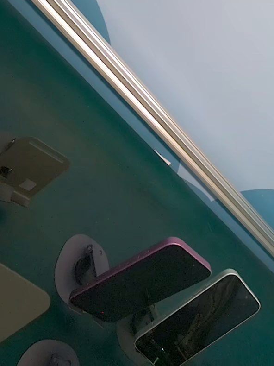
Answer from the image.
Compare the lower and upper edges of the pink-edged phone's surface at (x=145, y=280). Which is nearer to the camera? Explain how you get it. Normal (right, down, forward): x=-0.02, y=0.67, z=-0.74
Result: Upper.
